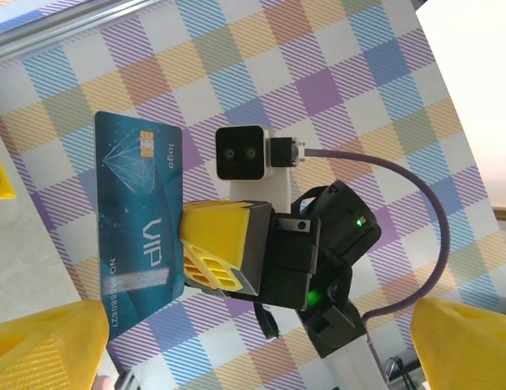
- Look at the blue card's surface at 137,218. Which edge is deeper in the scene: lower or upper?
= lower
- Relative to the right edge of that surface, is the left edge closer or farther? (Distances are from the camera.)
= closer
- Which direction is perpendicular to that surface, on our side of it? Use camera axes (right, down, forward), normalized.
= [0.89, 0.07, -0.46]
